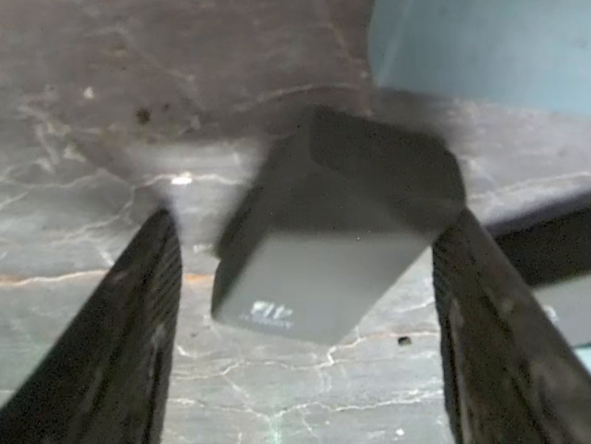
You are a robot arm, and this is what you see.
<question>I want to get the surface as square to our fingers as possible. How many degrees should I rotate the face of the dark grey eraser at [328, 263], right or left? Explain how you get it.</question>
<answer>Normal (right, down, forward): (-0.05, 0.86, -0.51)
Fingers: (0.01, -0.80, 0.60)
Result: Turn it 2° right.</answer>
